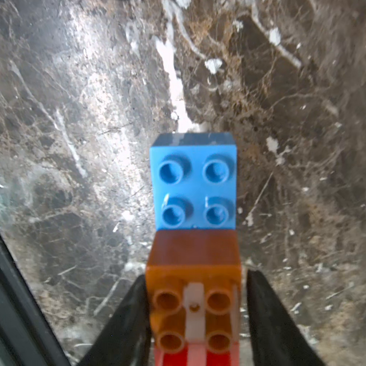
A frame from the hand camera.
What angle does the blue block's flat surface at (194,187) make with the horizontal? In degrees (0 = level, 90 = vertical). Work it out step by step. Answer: Normal (right, down, forward): (-0.06, 0.35, -0.93)
Up: (-0.08, 0.42, -0.90)
Result: 4 degrees
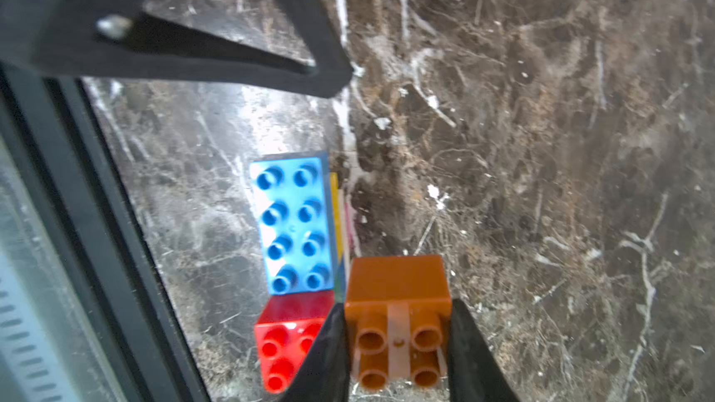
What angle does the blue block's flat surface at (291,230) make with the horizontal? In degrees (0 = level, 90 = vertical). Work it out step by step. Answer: Normal (right, down, forward): (0.01, 0.30, -0.95)
Up: (-0.07, 0.33, -0.94)
Result: 4 degrees
